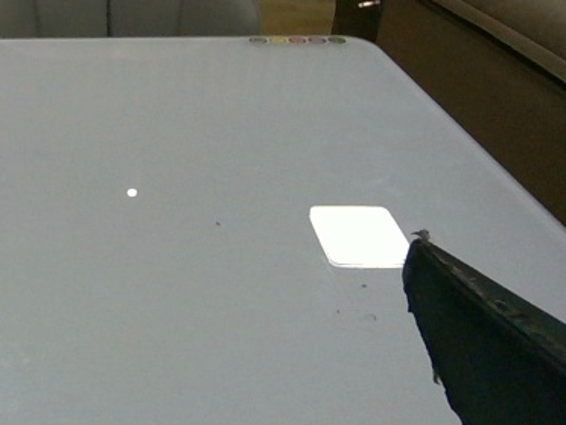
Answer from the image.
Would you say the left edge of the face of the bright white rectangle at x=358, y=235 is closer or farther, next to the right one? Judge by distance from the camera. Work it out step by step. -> Normal (right, down, forward): x=0.17, y=-0.80, z=-0.58
Result: Closer
